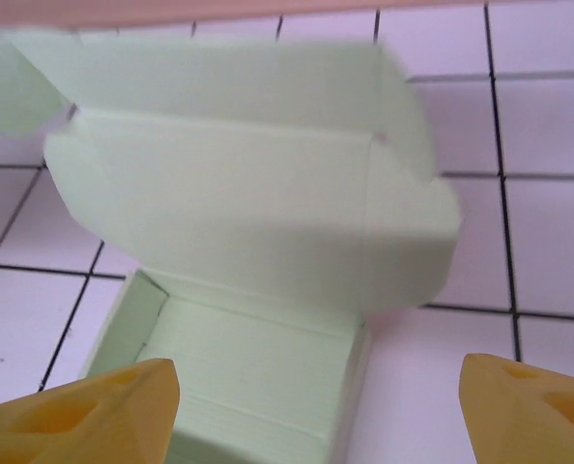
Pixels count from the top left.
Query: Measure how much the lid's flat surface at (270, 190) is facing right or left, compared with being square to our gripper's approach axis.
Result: 18° left
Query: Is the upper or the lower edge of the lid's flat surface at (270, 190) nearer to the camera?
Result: Upper
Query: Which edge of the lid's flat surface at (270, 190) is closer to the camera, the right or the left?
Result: Right
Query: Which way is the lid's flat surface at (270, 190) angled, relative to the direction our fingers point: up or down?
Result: Down
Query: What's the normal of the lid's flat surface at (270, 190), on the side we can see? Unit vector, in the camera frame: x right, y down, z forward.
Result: x=-0.34, y=0.61, z=-0.72
